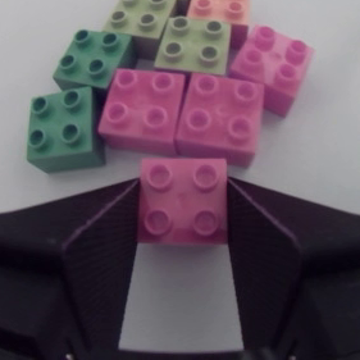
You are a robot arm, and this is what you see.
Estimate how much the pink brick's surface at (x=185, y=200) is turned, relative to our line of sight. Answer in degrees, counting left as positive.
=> 2
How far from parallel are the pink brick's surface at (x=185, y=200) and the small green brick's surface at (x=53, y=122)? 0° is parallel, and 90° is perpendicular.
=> 7 degrees
